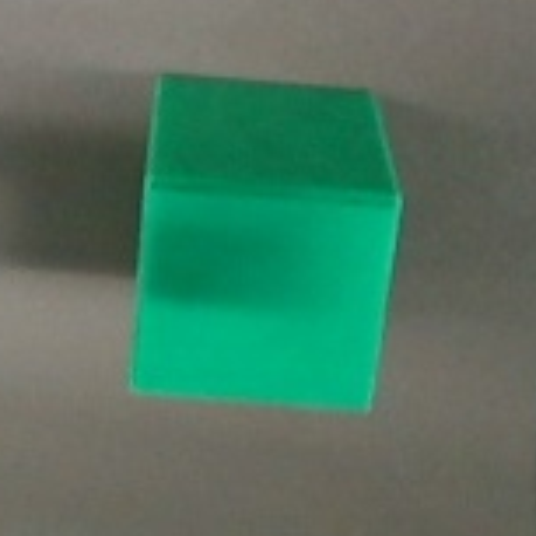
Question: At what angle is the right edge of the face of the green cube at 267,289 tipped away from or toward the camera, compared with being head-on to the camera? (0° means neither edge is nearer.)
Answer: 0°

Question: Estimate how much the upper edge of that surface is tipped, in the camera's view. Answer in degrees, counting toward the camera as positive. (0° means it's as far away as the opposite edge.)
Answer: 30

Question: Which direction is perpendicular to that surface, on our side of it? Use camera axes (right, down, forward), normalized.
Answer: x=-0.01, y=0.49, z=-0.87

